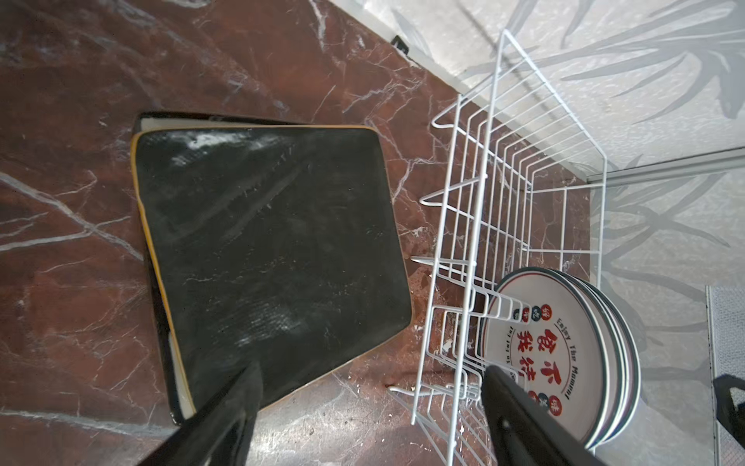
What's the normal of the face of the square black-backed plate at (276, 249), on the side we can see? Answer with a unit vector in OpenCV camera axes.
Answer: [0.56, -0.01, -0.83]
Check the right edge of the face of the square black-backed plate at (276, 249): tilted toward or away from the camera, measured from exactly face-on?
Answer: Away from the camera
